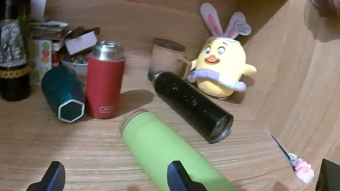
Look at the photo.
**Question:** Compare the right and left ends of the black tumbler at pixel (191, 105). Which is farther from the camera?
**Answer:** Left

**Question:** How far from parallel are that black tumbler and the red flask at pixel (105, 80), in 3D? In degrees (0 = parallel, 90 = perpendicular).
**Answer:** 86°

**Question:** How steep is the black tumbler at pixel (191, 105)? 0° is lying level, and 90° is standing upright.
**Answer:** 2°

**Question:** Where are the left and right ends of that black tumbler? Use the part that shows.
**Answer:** (155, 75) and (226, 136)

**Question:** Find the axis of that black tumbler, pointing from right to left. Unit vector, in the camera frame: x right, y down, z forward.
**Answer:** (-0.58, -0.50, 0.65)

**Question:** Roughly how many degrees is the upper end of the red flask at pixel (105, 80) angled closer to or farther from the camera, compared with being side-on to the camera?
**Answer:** Closer by 21°

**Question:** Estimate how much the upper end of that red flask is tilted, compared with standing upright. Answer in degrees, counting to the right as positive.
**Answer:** 0

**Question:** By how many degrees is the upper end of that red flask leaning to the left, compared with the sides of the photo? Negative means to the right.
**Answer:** -7

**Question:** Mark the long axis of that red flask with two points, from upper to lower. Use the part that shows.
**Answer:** (110, 41) and (100, 118)

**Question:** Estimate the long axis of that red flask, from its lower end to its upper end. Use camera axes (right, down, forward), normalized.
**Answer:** (0.26, -0.90, -0.35)

